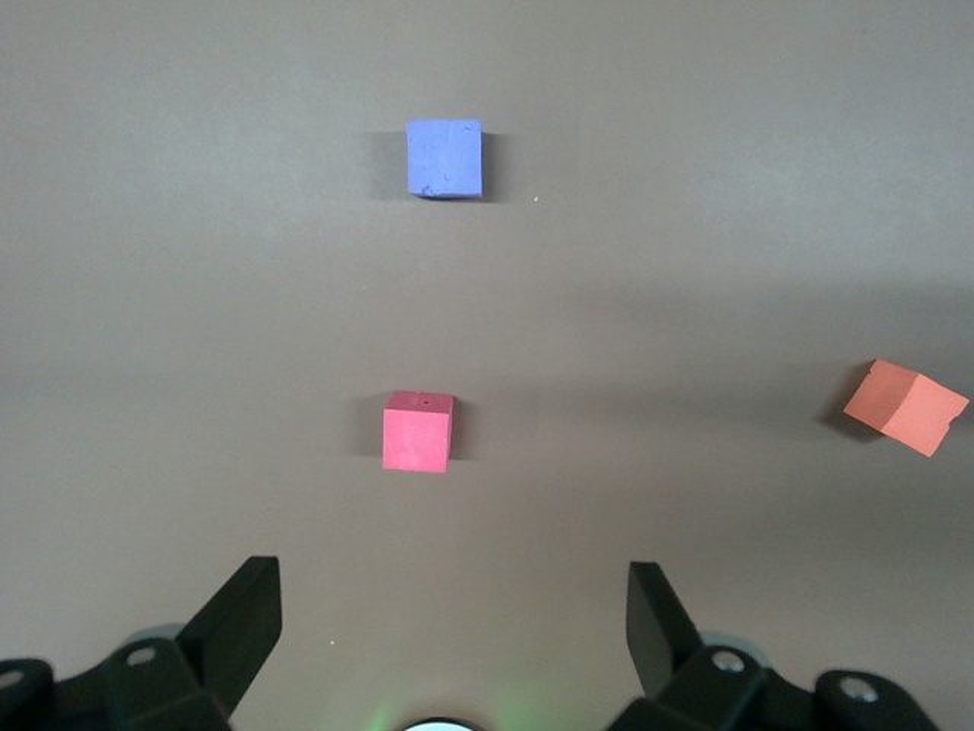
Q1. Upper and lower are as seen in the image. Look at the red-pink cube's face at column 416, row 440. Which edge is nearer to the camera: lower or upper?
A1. upper

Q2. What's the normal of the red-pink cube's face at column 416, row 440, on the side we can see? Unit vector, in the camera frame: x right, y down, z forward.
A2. [-0.01, 0.26, -0.97]

